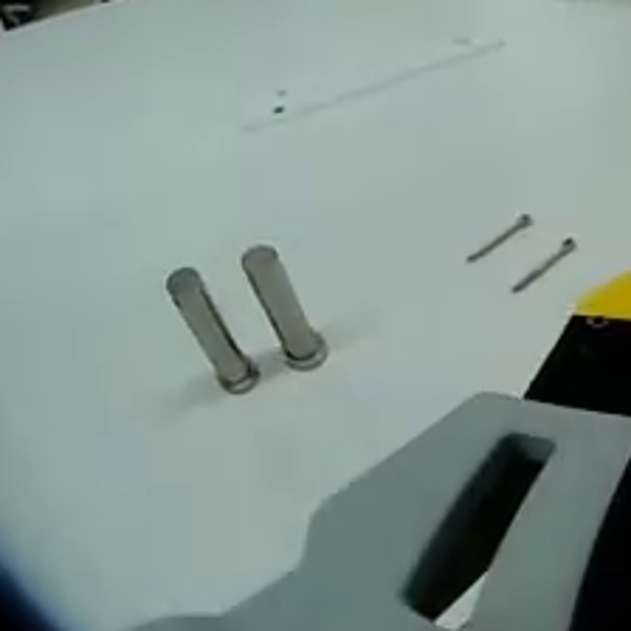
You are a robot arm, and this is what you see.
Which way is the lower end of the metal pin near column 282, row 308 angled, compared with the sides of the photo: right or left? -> right
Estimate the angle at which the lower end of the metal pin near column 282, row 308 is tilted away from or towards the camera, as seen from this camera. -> away by 40°
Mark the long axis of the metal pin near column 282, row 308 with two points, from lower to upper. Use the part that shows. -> column 313, row 368 and column 255, row 246
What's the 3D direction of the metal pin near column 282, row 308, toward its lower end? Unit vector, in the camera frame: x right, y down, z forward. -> (0.28, 0.70, 0.66)
